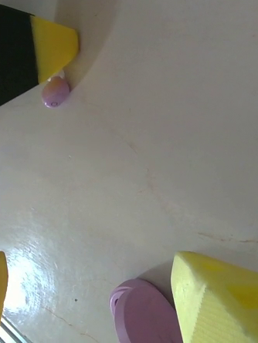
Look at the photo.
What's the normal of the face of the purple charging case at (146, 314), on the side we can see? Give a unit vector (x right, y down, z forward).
[0.50, -0.51, -0.70]
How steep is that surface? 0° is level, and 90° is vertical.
80 degrees
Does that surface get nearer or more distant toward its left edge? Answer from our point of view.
nearer
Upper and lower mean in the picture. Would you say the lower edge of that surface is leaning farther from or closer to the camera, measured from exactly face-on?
closer
